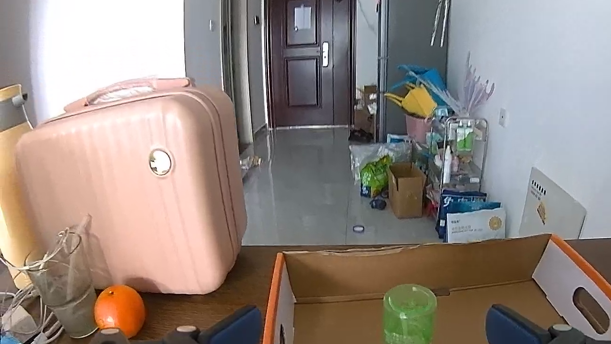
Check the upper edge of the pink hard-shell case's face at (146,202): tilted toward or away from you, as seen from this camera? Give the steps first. Normal (right, down, forward): (-0.05, 0.35, -0.94)
Result: toward
